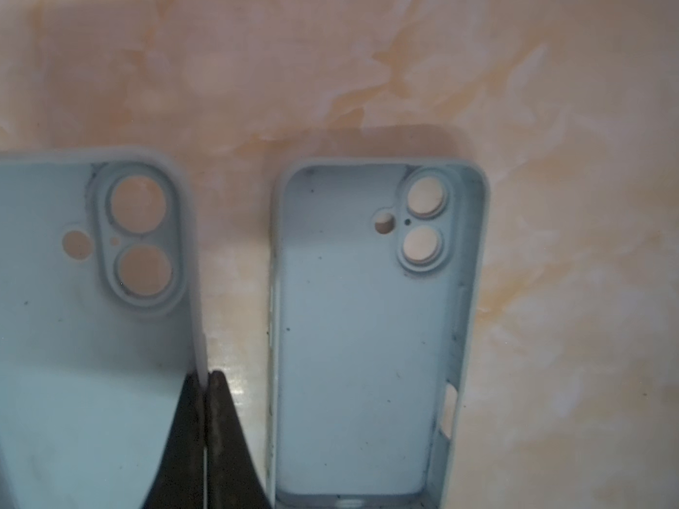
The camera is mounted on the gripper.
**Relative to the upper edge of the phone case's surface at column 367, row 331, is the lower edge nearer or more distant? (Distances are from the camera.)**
More distant

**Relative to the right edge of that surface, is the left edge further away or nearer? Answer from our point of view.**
Nearer

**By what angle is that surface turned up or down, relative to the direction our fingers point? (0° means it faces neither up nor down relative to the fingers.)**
16 degrees up

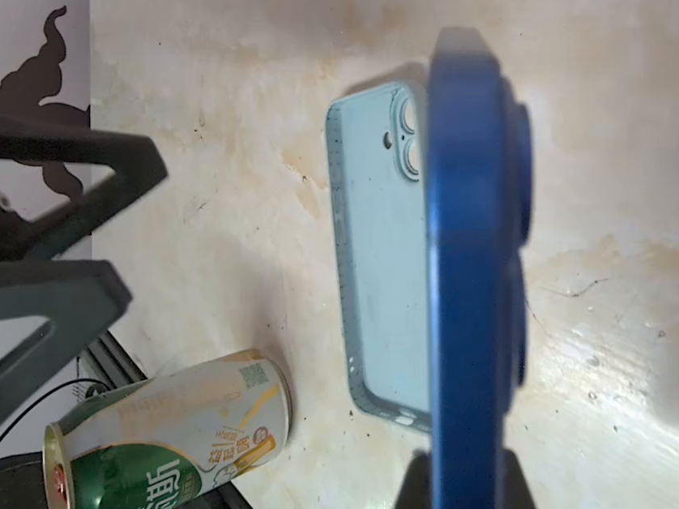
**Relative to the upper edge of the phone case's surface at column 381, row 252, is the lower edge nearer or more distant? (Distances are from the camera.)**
More distant

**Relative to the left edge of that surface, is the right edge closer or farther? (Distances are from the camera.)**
Closer

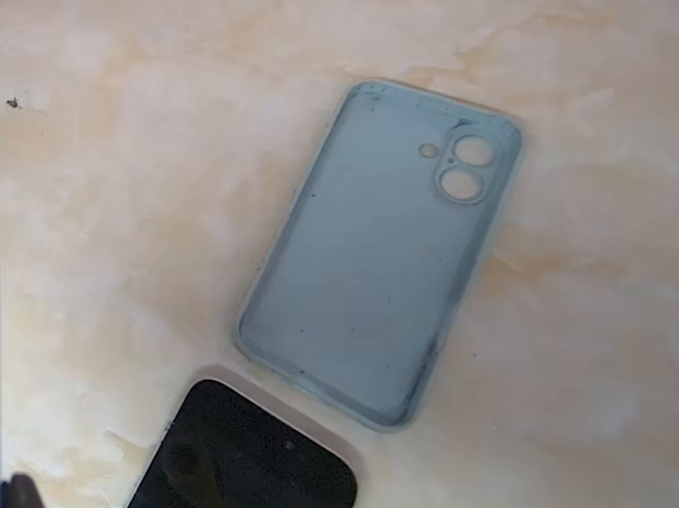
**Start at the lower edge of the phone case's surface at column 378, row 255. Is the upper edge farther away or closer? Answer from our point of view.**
Farther away

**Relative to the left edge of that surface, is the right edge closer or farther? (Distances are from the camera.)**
Farther

